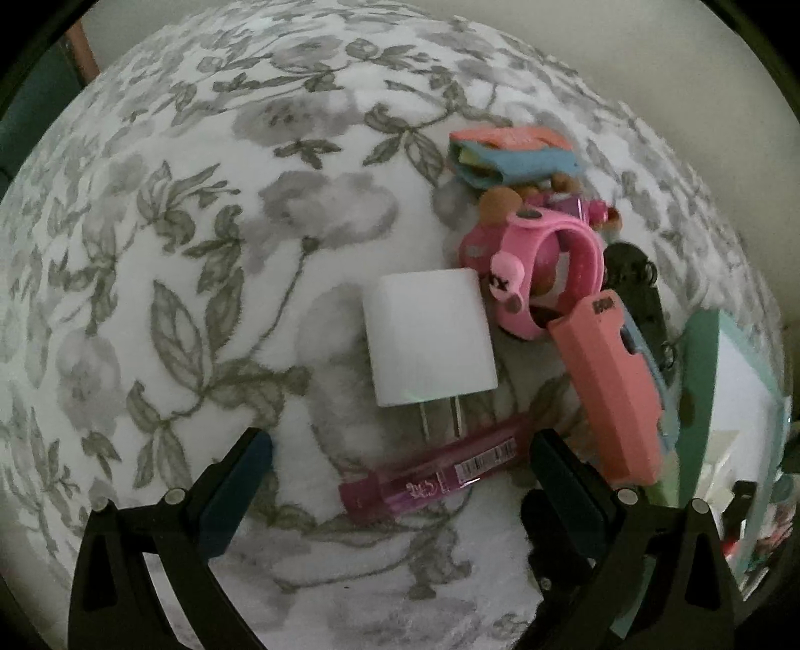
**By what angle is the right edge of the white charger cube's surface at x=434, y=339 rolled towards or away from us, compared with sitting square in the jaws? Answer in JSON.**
{"direction": "away", "degrees": 6}

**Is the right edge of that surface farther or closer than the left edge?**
Farther.

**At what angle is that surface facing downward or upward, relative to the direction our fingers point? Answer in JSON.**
{"direction": "up", "degrees": 23}

